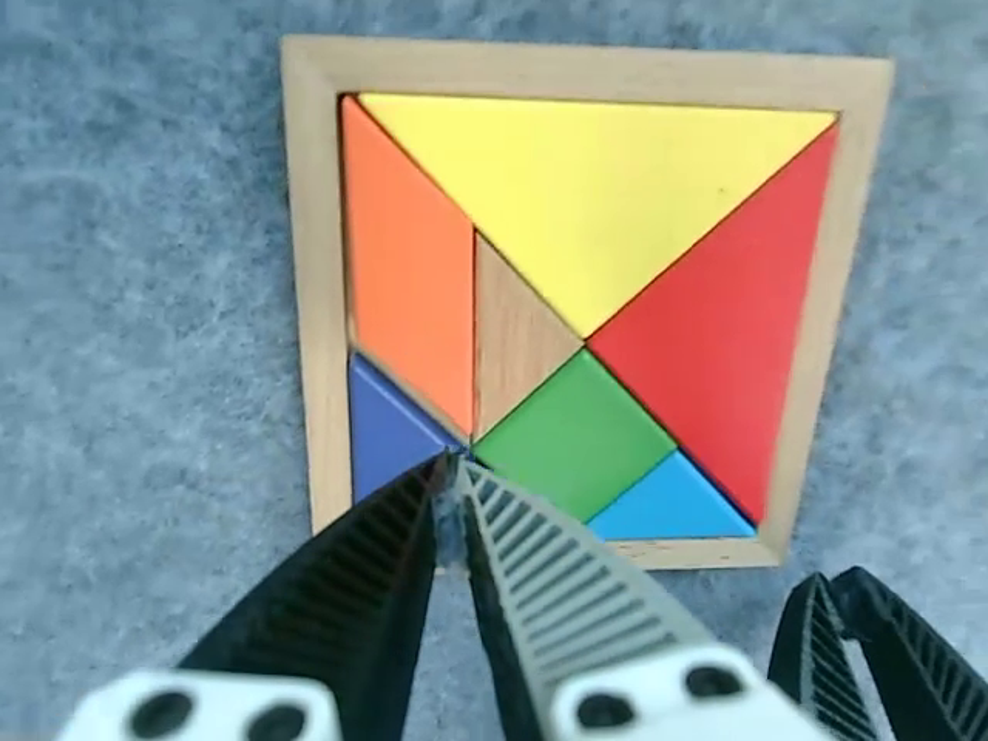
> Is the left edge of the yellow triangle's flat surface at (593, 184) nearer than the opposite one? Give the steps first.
Normal (right, down, forward): (0.10, 0.29, -0.95)
Result: yep
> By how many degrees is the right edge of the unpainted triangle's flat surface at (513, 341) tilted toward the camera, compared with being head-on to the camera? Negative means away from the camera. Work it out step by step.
Normal (right, down, forward): (0.06, 0.31, -0.95)
Result: -5
